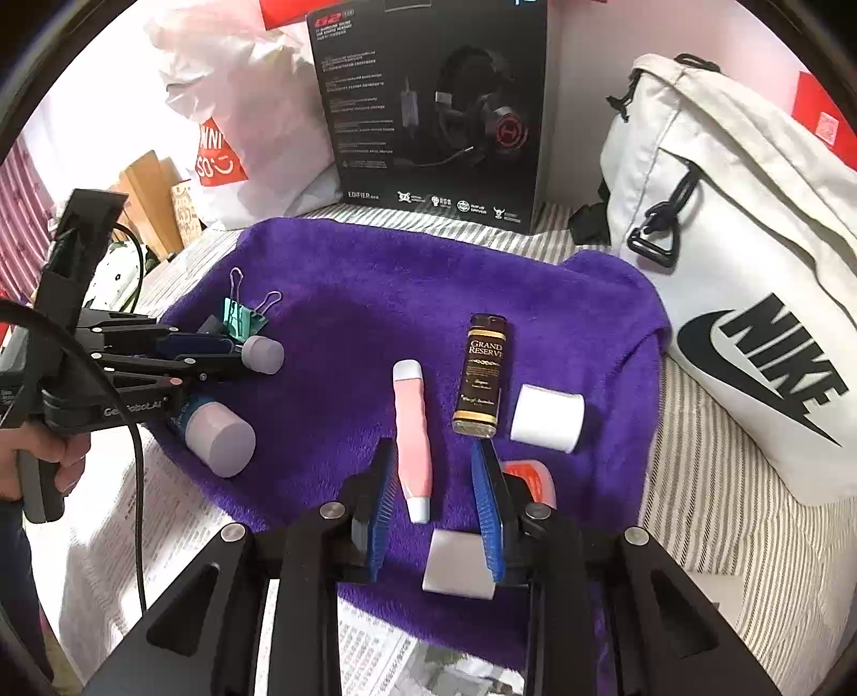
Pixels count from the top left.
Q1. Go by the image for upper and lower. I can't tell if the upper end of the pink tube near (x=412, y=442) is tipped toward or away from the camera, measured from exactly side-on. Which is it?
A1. away

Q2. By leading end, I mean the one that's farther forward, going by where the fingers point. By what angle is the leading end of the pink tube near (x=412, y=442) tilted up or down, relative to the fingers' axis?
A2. 42° up

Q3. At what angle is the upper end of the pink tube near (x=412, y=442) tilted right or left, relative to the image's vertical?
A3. 4° left

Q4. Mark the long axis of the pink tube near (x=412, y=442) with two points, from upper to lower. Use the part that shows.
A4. (x=407, y=360) and (x=419, y=523)

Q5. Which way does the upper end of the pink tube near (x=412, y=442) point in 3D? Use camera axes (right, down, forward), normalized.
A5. [-0.08, -0.81, 0.58]

